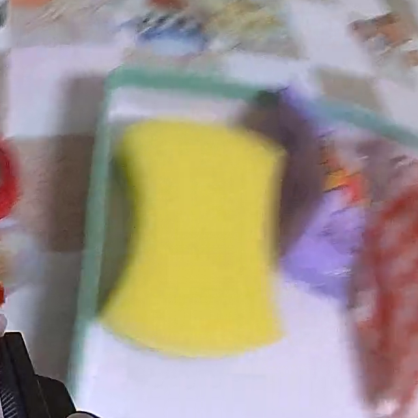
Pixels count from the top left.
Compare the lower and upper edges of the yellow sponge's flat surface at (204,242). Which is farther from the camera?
upper
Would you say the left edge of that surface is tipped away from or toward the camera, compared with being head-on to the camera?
toward
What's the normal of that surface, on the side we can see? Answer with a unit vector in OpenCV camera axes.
[0.31, -0.33, -0.89]
